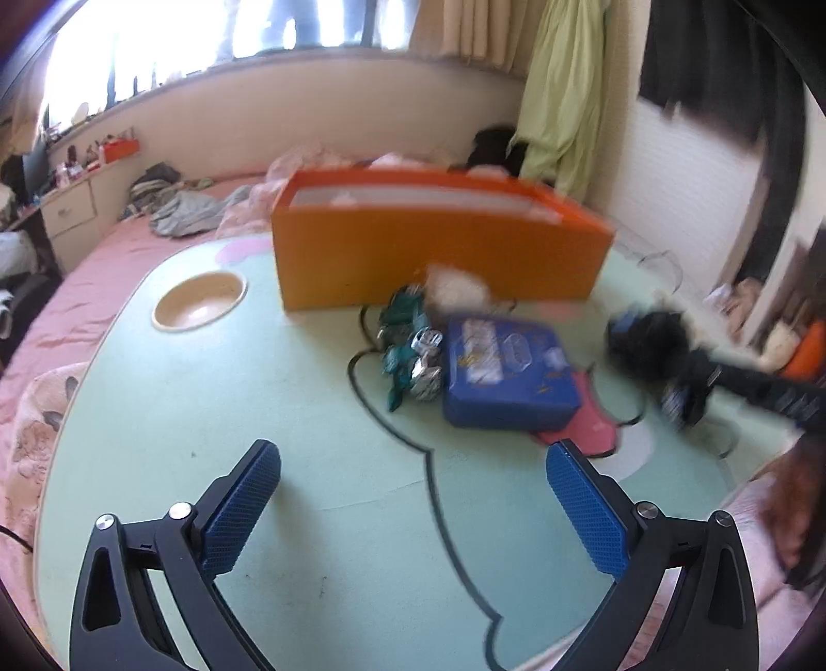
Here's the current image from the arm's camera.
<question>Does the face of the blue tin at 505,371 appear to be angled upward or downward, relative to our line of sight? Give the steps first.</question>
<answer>Normal (right, down, forward): x=0.12, y=-0.71, z=-0.70
Result: up</answer>
